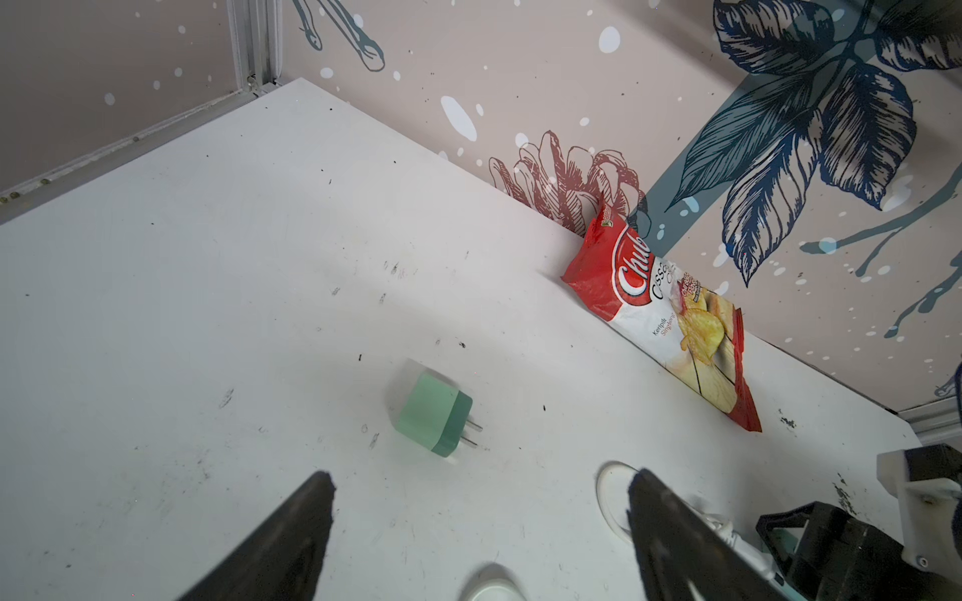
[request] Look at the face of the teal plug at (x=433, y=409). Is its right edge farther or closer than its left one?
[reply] farther
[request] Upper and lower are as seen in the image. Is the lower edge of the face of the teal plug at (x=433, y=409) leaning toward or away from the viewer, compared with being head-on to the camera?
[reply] toward
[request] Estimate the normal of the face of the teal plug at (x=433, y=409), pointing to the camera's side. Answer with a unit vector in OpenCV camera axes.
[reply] [0.31, -0.52, -0.80]
